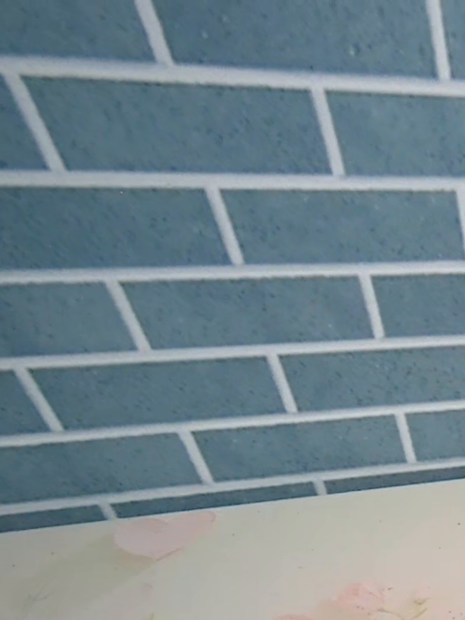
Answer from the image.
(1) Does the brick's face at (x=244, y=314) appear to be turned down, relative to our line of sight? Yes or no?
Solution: yes
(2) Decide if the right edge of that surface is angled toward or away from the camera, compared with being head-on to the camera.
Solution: toward
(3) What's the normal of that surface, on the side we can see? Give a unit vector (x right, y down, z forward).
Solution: x=-0.24, y=0.30, z=-0.92
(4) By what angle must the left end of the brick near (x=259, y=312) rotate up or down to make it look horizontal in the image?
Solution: turn it 2° up
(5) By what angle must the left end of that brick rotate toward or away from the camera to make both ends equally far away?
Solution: turn it 16° toward the camera
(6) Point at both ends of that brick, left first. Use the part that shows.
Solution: (x=134, y=316) and (x=366, y=308)
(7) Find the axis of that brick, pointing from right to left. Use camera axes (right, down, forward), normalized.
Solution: x=-0.94, y=0.15, z=0.29
